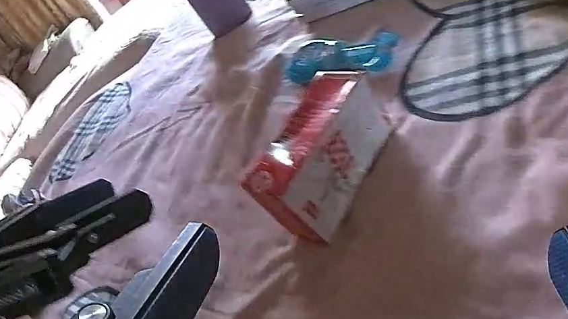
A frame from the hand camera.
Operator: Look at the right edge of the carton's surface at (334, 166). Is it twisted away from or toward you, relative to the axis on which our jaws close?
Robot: Away.
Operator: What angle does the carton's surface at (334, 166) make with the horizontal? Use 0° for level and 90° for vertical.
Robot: 86 degrees.
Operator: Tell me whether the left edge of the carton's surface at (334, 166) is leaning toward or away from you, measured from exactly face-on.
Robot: Toward.
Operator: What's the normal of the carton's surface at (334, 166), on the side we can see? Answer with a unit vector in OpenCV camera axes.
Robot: x=0.59, y=0.11, z=-0.80
